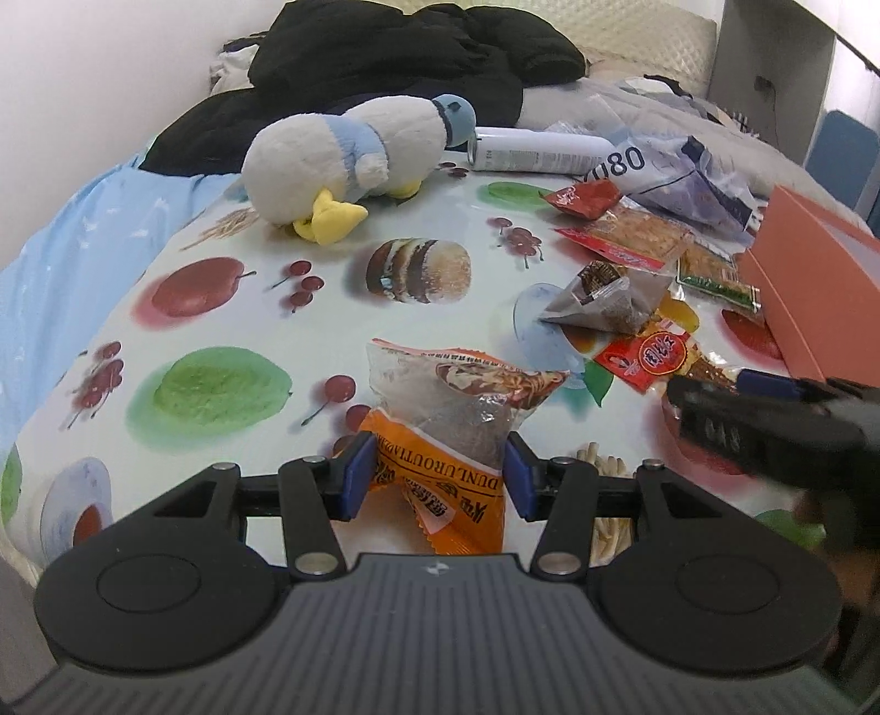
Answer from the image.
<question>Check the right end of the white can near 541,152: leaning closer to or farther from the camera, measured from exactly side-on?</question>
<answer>Farther from the camera</answer>
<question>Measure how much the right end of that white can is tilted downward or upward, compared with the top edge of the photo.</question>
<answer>4° downward</answer>
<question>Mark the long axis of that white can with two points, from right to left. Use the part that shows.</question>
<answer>613,158 and 468,149</answer>
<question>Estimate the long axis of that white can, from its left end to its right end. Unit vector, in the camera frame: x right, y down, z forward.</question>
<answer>x=0.99, y=-0.07, z=0.10</answer>
